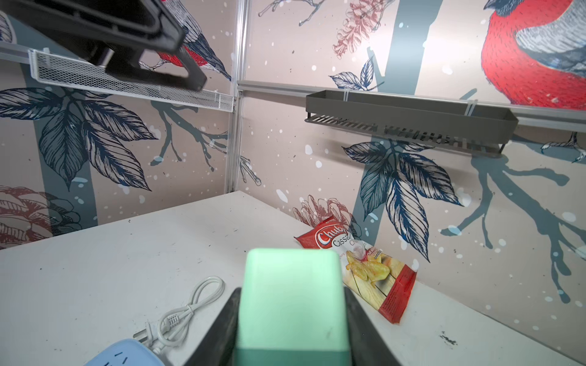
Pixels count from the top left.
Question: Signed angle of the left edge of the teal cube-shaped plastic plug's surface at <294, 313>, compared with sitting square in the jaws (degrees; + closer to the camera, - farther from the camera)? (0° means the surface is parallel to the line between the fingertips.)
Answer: 2

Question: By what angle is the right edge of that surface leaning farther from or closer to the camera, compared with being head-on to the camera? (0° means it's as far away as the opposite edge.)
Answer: Farther by 3 degrees

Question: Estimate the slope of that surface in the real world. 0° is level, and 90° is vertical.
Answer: 40 degrees

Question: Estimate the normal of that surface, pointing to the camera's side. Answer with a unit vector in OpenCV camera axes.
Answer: x=0.04, y=-0.54, z=-0.84

